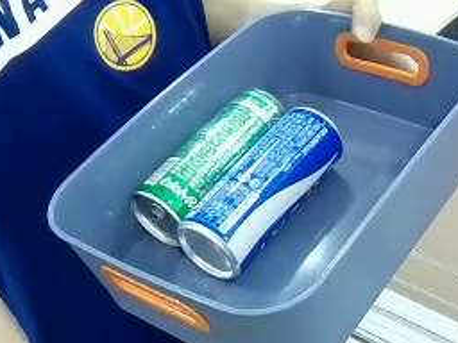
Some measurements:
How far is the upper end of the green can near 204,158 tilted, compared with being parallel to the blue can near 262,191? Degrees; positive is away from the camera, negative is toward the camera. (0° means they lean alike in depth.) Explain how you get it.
Ends: upper 270,93; lower 141,225
Axis, lower to upper (right, down, forward): [0.59, -0.64, 0.49]
Other ends: upper 325,117; lower 200,267
Other axis, lower to upper: [0.56, -0.66, 0.49]
Result: 0
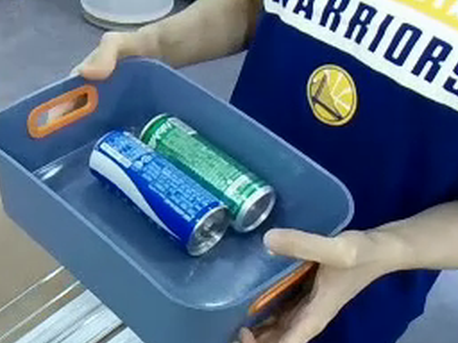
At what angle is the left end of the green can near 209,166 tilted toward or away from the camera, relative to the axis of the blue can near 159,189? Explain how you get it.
Ends: left 149,122; right 269,213
Axis, right to left (right, down, forward): [-0.72, -0.56, 0.41]
Other ends: left 97,141; right 220,238
Other axis, right to left: [-0.72, -0.56, 0.41]
Result: 0 degrees
